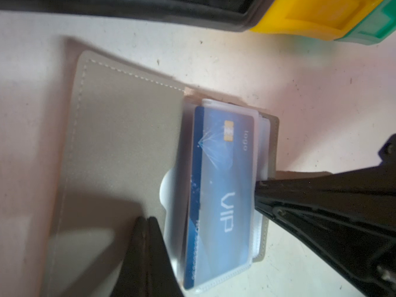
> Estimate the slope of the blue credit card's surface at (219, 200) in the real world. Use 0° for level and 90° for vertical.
1 deg
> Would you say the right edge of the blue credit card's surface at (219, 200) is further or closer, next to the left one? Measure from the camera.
Further
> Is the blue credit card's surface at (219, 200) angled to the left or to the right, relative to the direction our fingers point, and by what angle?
33 deg right
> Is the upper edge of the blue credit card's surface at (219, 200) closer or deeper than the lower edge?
Closer
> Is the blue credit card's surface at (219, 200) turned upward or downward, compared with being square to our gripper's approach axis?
Up
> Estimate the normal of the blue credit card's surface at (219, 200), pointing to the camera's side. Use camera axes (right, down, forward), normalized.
[0.72, 0.13, -0.69]
